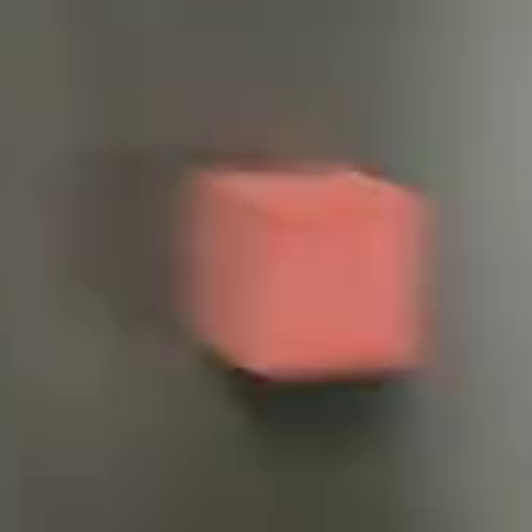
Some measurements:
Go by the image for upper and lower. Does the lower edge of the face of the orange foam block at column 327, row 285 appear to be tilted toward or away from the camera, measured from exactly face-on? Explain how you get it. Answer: Normal (right, down, forward): (0.40, 0.21, -0.89)
Result: away from the camera
